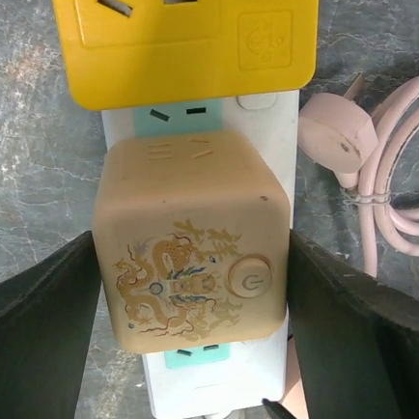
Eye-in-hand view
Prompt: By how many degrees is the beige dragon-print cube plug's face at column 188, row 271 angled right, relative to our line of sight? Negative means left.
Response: 6

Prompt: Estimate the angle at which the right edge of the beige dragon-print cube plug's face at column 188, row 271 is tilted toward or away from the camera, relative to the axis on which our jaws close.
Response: away from the camera by 5°

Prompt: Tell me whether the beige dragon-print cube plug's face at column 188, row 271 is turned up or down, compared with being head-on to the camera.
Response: down

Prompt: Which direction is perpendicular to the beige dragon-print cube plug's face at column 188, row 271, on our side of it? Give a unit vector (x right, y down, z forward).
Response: x=0.13, y=0.46, z=-0.88

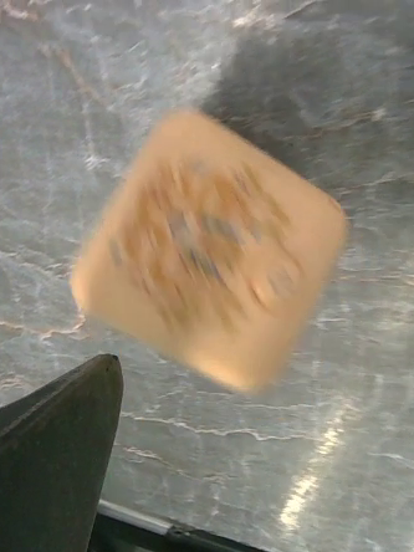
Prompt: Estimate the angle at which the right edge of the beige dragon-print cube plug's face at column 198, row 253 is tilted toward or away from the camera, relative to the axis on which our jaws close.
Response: away from the camera by 7°

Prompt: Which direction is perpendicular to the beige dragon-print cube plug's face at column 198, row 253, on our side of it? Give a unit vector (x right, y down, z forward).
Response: x=-0.01, y=-0.01, z=-1.00

